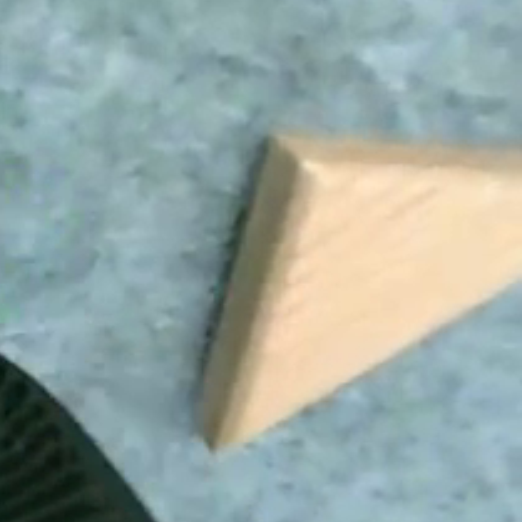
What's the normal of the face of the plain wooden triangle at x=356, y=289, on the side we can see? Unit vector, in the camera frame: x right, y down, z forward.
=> [0.38, 0.55, -0.74]
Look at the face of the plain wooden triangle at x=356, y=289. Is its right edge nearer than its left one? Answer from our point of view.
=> No
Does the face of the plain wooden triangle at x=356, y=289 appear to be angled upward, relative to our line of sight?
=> No
